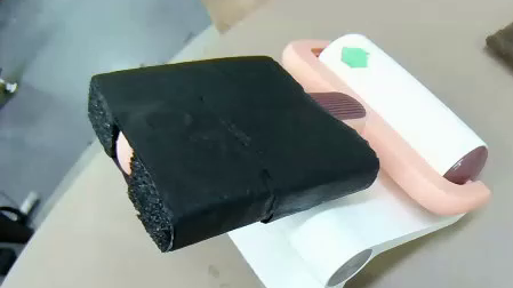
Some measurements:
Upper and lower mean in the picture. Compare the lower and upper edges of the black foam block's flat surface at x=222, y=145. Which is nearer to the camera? The lower edge.
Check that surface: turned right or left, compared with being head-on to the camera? Right.
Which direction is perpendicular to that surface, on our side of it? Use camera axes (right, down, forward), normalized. x=0.27, y=-0.75, z=-0.60
